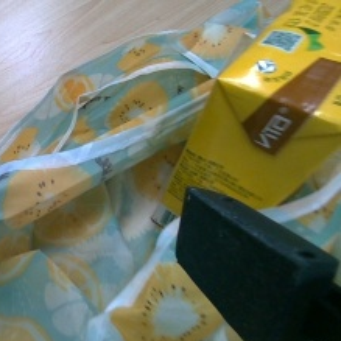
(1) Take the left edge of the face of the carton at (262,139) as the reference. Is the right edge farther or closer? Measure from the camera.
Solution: Closer
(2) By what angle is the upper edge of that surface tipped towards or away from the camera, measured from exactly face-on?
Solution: 32° towards the camera
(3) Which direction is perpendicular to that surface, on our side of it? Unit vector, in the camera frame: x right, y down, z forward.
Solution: [-0.55, 0.54, -0.64]
